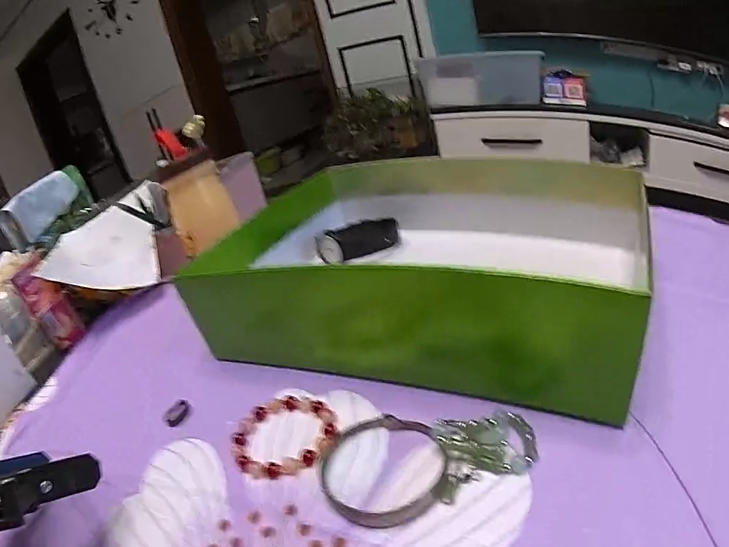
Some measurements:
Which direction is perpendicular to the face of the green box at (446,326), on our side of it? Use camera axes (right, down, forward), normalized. x=-0.46, y=0.50, z=-0.73
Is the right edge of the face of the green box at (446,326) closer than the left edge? yes
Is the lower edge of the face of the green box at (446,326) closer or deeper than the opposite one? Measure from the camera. deeper
